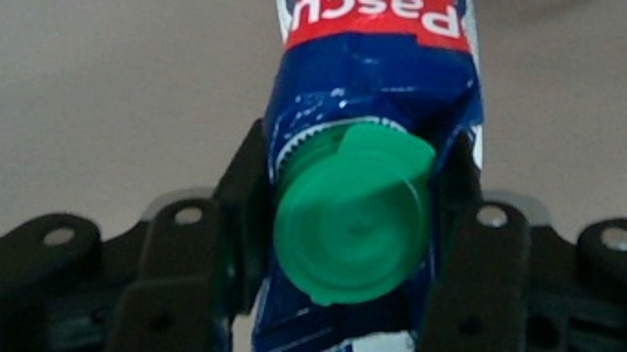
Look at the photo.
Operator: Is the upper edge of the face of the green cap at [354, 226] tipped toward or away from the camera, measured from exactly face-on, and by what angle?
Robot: 22 degrees toward the camera
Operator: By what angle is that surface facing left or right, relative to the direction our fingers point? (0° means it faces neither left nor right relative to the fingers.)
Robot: 6 degrees right
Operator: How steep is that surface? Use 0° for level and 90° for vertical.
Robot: 10 degrees
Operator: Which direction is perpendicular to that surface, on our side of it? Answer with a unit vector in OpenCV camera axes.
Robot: x=-0.02, y=0.31, z=-0.95
